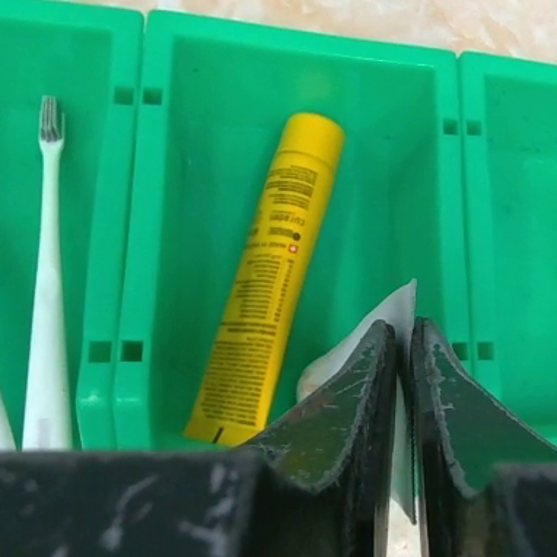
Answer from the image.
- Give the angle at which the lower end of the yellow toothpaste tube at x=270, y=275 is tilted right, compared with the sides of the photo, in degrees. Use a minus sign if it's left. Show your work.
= Ends: lower x=223, y=445; upper x=315, y=114
Result: -15
